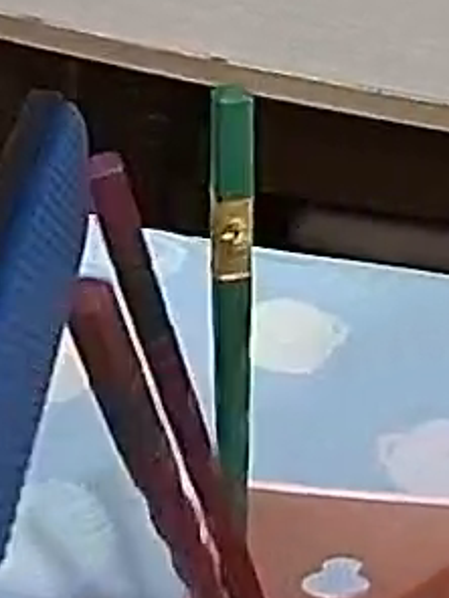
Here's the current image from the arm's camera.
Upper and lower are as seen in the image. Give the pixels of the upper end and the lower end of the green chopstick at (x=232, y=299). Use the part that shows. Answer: (x=232, y=85) and (x=233, y=512)
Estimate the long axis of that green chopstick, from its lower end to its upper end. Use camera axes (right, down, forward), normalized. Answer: (0.00, -0.87, -0.49)
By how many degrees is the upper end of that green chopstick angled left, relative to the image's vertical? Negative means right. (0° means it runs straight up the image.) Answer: 0
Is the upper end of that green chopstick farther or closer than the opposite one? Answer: Closer
